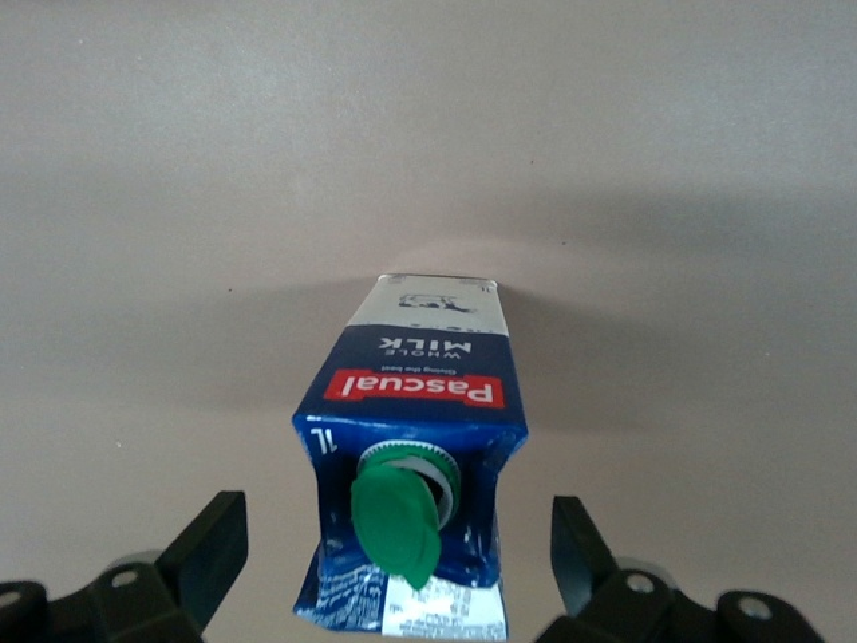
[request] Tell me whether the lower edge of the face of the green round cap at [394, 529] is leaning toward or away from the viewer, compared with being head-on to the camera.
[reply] away from the viewer
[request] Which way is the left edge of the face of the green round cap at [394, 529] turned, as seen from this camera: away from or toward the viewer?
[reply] away from the viewer
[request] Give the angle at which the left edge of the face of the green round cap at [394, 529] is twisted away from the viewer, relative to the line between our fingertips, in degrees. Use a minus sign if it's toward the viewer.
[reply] 22
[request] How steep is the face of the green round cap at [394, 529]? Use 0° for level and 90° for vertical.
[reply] 23°
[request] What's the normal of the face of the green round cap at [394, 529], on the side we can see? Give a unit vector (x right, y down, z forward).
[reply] [-0.38, 0.07, -0.92]
